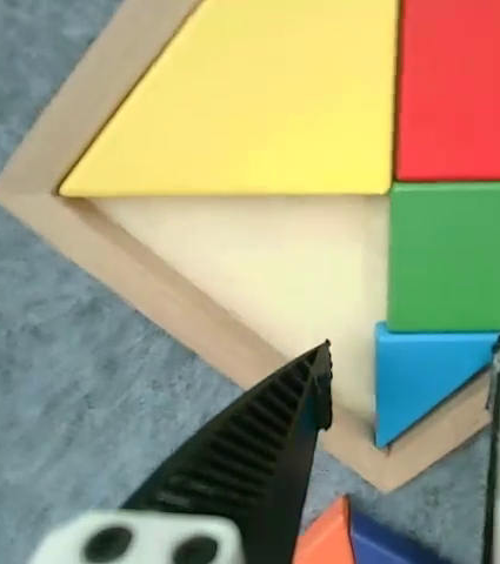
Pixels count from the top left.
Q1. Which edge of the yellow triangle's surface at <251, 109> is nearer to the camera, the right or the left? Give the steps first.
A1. Normal (right, down, forward): x=-0.22, y=0.37, z=-0.90
Result: Right.

